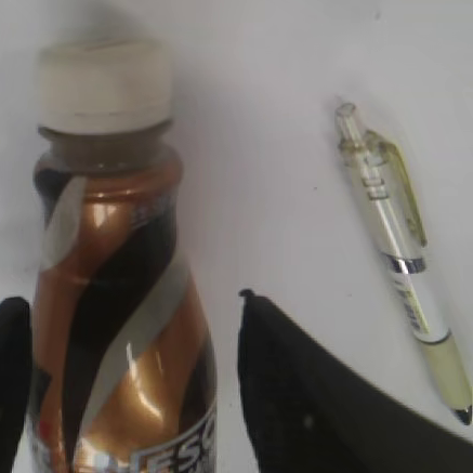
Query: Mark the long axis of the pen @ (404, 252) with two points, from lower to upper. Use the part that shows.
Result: (462, 425) and (352, 101)
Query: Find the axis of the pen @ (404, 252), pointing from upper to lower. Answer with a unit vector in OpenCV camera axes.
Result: (0.37, 0.76, 0.53)
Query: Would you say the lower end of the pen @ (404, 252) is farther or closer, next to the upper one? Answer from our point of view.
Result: farther
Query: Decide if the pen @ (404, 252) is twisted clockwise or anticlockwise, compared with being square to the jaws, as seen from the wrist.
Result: anticlockwise
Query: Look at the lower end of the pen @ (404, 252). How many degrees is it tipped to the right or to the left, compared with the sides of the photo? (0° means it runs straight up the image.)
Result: to the right by 19 deg
